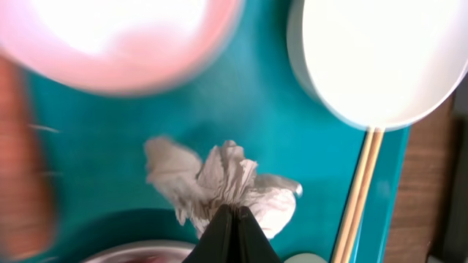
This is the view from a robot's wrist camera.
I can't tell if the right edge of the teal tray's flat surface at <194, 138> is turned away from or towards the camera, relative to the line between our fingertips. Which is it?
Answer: Away from the camera.
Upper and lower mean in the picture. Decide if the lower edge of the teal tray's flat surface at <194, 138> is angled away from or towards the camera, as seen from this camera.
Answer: Away from the camera.
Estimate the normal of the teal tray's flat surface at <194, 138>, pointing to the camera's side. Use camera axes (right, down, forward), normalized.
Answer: (0.21, 0.21, -0.96)
